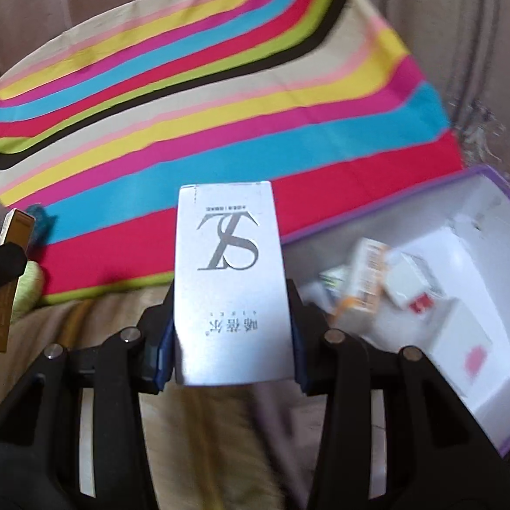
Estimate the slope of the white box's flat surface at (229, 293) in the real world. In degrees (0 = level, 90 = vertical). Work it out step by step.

Normal (right, down, forward): x=0.04, y=-0.35, z=-0.93
Up: x=-0.10, y=-0.46, z=-0.88
Result: 11°

